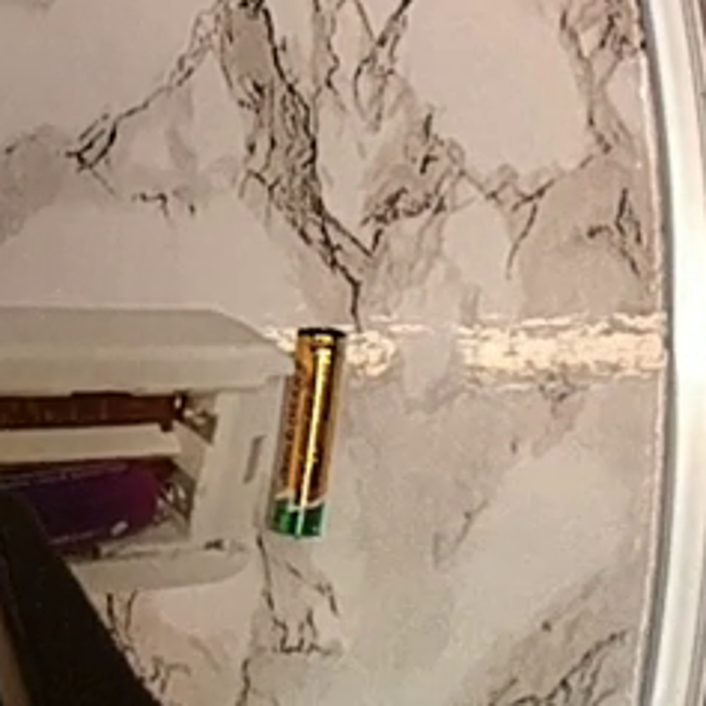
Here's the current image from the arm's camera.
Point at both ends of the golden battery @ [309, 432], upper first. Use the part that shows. [320, 328] and [293, 537]
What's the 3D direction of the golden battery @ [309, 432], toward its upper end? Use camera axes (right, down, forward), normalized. [0.07, -1.00, 0.03]
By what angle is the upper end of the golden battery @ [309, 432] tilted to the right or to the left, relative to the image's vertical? Right by 7°
